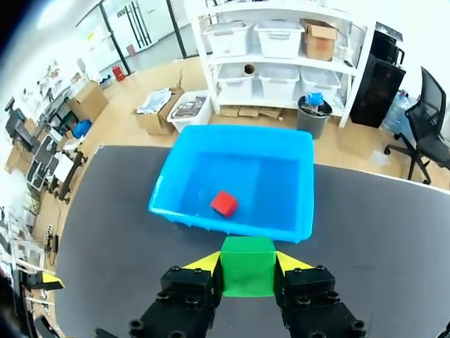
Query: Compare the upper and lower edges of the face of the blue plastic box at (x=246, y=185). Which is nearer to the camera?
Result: the lower edge
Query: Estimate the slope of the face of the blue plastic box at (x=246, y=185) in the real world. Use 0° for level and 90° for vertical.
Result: 2 degrees
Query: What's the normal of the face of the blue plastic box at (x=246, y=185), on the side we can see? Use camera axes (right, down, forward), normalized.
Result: [-0.22, -0.52, -0.82]
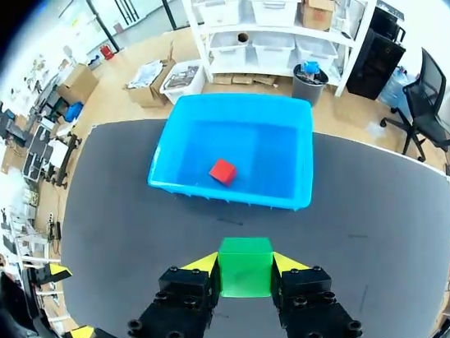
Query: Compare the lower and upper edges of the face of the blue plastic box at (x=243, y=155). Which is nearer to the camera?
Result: the lower edge
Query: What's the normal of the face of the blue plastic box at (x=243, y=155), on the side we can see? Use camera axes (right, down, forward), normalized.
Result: [-0.22, -0.34, -0.92]
